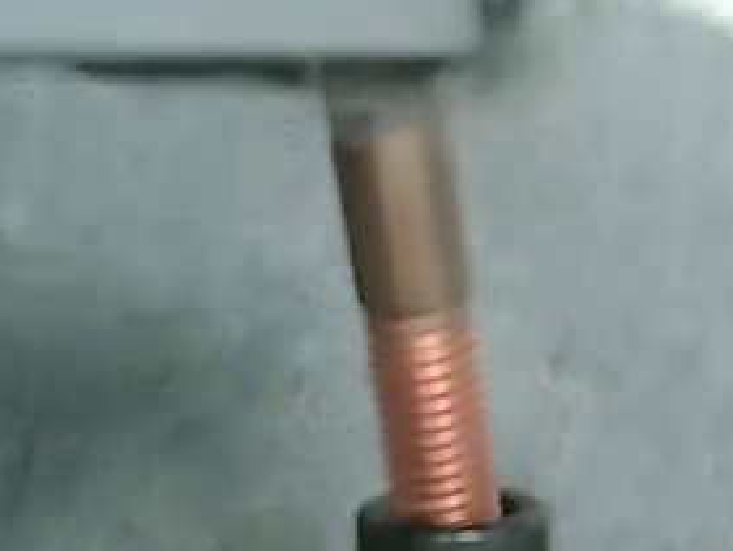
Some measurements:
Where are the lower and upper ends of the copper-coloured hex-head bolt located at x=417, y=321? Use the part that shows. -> x=448, y=530 and x=383, y=100
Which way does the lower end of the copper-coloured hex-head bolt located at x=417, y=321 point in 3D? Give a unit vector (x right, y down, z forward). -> (0.15, 0.98, 0.09)
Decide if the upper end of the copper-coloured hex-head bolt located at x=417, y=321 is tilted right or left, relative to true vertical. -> left
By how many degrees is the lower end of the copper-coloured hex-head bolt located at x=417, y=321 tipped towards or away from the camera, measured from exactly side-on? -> 8 degrees away
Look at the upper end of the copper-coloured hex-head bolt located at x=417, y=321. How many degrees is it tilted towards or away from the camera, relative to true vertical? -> 29 degrees away
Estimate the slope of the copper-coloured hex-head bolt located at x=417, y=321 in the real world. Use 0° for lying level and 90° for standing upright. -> 57 degrees
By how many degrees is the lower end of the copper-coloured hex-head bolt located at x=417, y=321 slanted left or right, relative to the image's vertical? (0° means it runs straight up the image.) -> 9 degrees right
